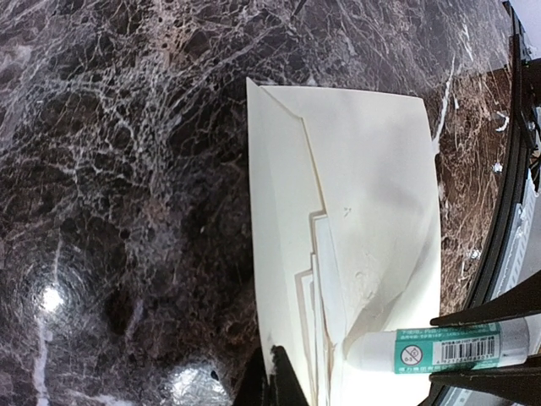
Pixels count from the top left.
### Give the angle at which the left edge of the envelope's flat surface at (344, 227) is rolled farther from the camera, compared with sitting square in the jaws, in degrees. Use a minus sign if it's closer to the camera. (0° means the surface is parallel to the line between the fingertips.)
-24

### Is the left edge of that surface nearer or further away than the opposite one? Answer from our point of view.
nearer

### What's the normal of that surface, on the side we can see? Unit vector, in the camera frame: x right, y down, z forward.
x=0.42, y=-0.02, z=-0.91

